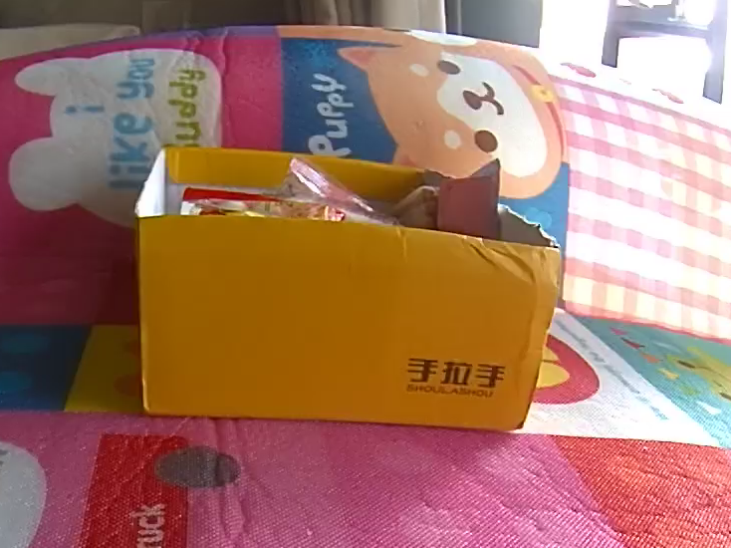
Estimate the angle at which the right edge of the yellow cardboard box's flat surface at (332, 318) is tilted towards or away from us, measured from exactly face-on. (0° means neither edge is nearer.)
Away from us by 10°.
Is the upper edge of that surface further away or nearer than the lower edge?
Nearer.
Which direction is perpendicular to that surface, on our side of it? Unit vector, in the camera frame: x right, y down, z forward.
[0.21, 0.30, -0.93]
